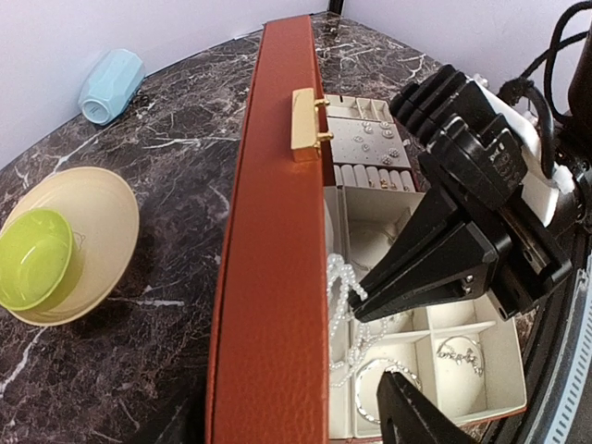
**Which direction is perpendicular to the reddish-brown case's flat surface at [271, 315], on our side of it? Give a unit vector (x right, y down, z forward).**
(-0.15, -0.51, -0.84)

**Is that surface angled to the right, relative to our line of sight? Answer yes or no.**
No

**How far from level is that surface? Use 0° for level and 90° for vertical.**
14°

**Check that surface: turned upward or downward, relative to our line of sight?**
Up

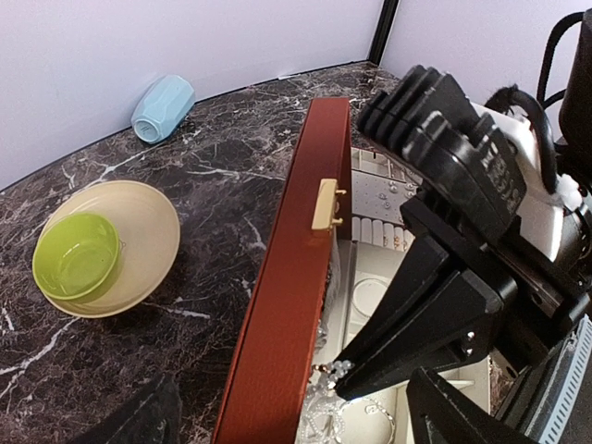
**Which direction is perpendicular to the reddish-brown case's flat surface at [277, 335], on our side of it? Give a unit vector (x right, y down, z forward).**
(-0.10, -0.63, -0.77)

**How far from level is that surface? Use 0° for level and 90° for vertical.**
14°

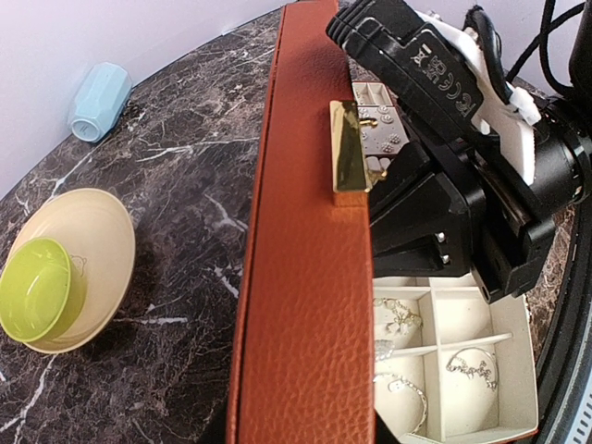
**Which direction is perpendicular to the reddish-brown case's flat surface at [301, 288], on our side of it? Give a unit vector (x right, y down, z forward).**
(-0.05, -0.48, -0.88)

